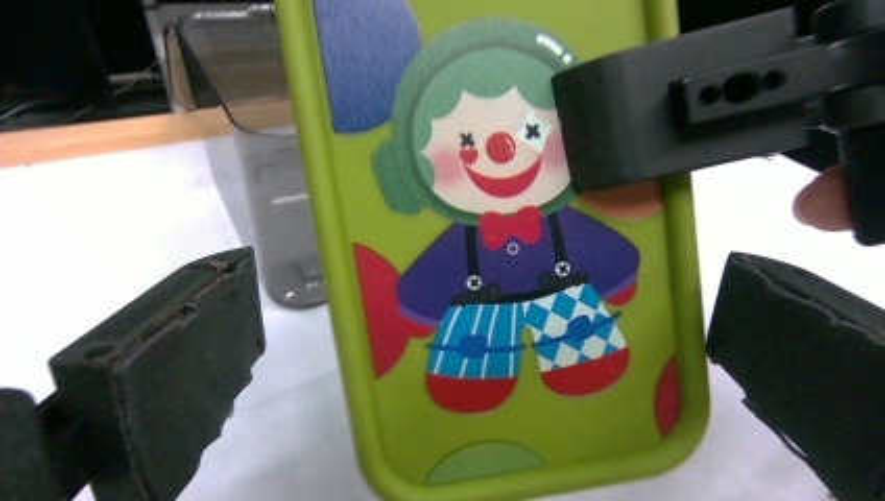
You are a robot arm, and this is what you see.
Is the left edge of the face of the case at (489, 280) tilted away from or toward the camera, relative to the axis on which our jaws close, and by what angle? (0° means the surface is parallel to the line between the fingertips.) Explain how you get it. Normal (right, down, forward): (0.04, 0.07, -1.00)
Line between the fingertips: (1.00, 0.00, 0.00)
Result: Toward by 2 degrees.
